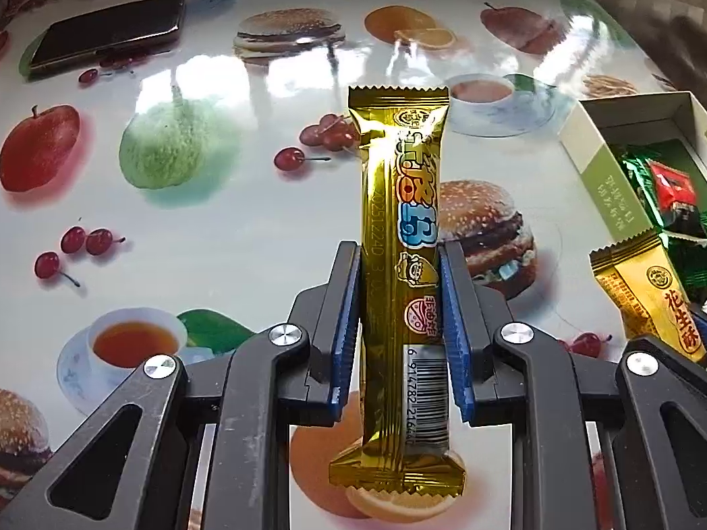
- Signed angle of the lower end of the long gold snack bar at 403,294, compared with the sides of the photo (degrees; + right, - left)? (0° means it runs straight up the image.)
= 0
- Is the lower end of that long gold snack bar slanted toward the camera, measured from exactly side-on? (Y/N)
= Y
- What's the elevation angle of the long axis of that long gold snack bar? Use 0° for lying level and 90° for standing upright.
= 12 degrees
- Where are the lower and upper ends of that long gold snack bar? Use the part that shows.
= 402,497 and 402,87
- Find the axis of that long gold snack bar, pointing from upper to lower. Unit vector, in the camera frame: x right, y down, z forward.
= [-0.04, 0.98, -0.20]
